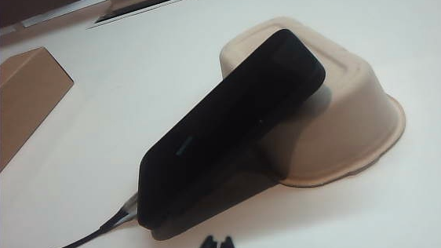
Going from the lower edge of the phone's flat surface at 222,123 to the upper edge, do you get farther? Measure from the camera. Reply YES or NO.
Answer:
YES
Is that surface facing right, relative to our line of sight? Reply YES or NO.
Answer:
NO
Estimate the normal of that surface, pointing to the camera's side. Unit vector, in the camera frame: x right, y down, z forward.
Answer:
(-0.68, -0.50, -0.53)
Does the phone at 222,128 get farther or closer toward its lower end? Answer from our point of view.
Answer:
farther
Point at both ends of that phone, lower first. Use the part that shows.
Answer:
134,218 and 304,44
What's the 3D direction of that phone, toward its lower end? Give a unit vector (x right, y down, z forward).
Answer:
(-0.67, 0.70, 0.24)
